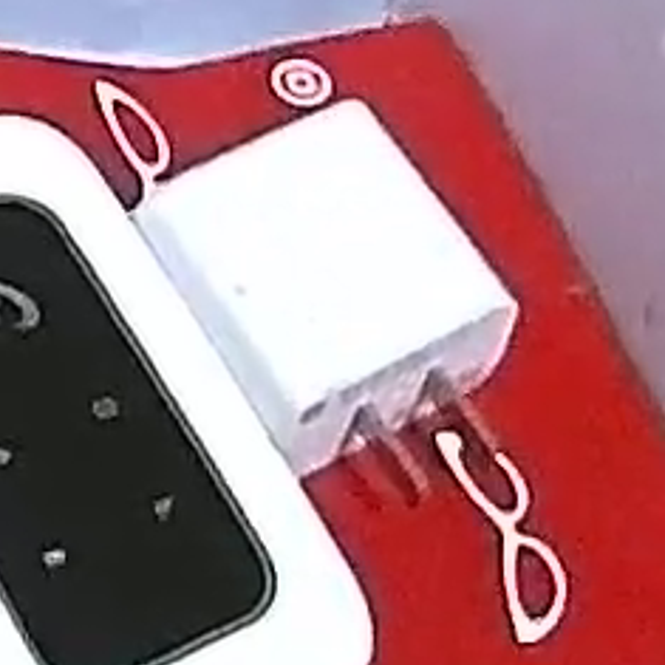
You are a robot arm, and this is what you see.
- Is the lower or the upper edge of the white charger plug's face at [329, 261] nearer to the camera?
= Lower.
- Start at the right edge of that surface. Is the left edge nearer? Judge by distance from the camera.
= Yes.
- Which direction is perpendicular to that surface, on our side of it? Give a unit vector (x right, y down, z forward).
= [0.20, -0.53, -0.83]
